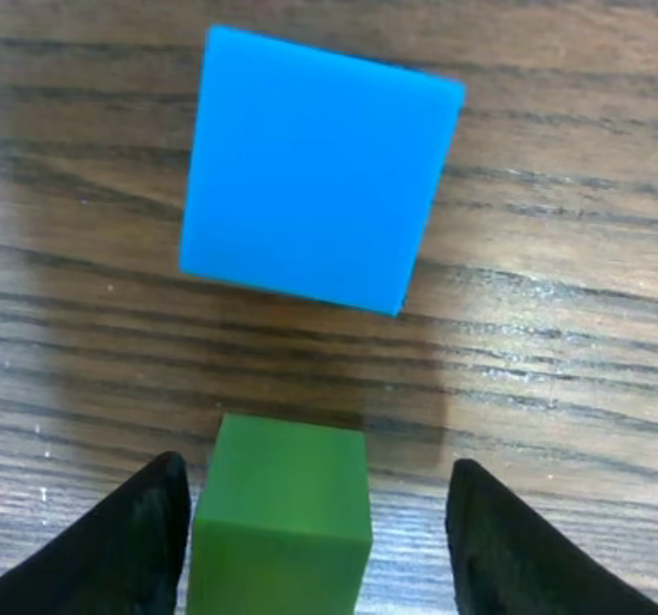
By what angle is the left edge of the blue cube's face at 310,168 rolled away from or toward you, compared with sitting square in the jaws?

away from me by 2 degrees

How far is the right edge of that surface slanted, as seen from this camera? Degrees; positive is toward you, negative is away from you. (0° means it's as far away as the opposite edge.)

3

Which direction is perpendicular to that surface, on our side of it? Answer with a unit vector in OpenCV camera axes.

x=-0.02, y=0.35, z=-0.94

